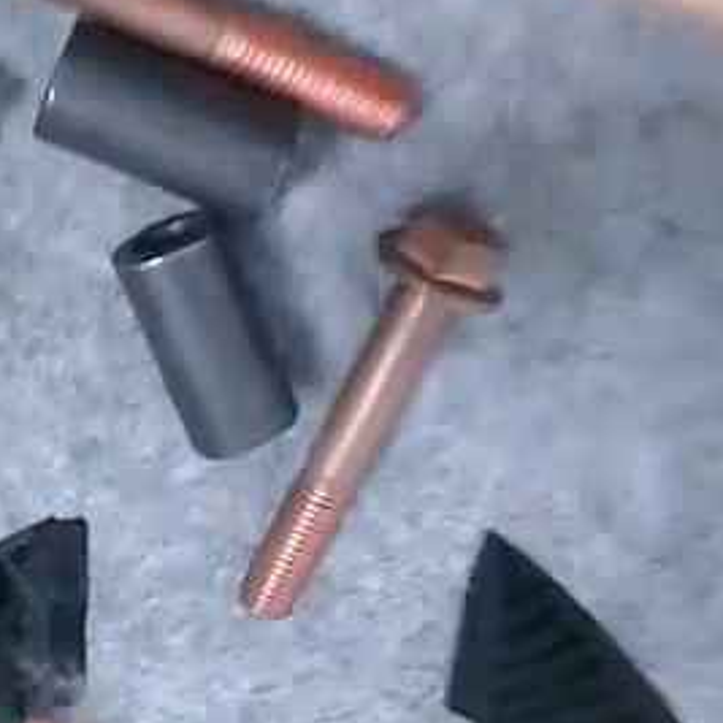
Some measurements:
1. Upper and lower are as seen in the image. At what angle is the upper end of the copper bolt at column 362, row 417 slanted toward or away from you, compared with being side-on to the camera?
toward me by 26°
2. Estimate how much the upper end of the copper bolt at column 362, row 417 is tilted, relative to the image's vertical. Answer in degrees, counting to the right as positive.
28
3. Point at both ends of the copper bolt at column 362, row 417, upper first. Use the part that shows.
column 470, row 216 and column 257, row 617
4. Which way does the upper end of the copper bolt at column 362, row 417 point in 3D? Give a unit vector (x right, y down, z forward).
(0.42, -0.82, -0.39)
